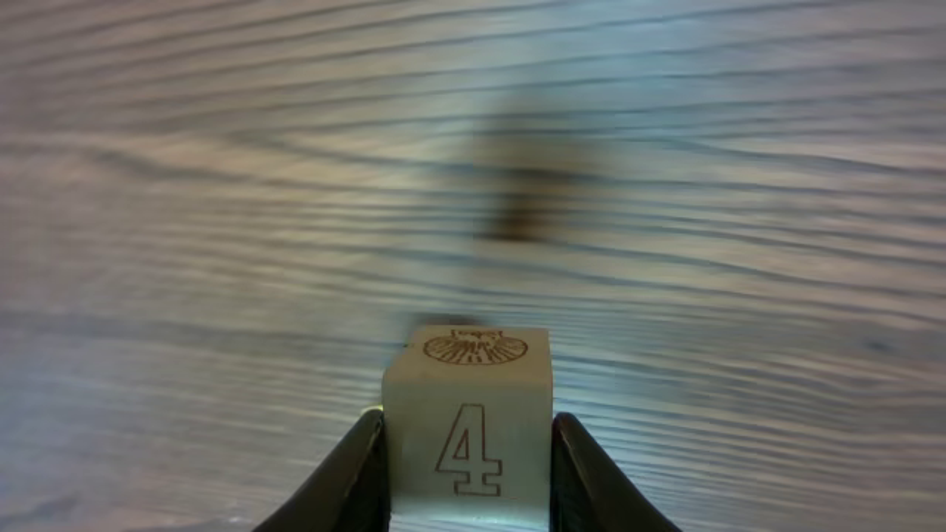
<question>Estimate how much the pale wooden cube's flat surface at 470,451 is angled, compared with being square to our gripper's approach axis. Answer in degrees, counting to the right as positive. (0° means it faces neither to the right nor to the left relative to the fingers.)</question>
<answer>-7</answer>
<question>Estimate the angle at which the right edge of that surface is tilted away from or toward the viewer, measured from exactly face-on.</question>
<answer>Toward by 7 deg.</answer>
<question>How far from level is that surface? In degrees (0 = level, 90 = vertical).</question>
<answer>7 deg.</answer>
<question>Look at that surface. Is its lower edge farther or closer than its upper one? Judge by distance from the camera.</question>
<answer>Farther.</answer>
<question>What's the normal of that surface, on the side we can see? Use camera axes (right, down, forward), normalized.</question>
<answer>(-0.11, 0.11, -0.99)</answer>
